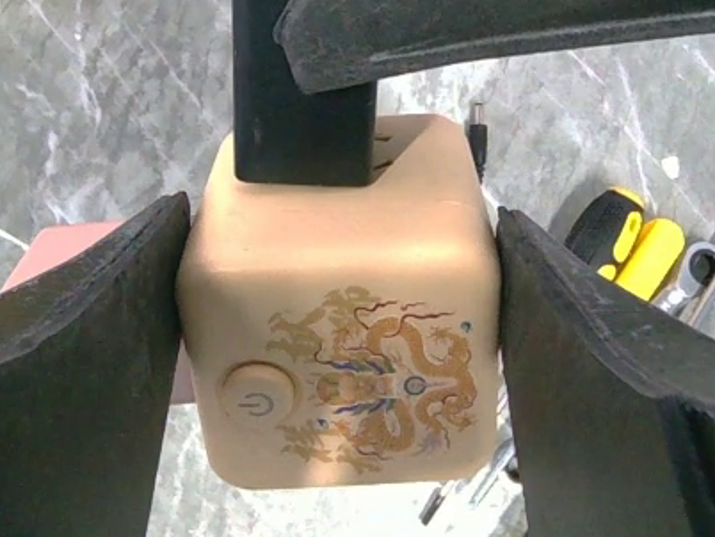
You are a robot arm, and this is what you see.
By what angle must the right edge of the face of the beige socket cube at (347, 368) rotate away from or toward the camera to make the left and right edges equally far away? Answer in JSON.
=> {"turn": "away", "degrees": 3}
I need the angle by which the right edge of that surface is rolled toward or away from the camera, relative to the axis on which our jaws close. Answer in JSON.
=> {"direction": "none", "degrees": 0}
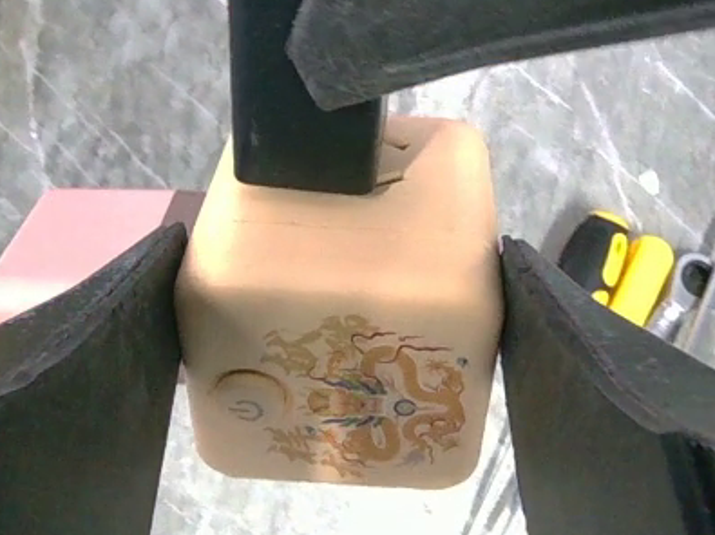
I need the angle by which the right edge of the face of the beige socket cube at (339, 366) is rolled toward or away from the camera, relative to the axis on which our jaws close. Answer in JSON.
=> {"direction": "toward", "degrees": 3}
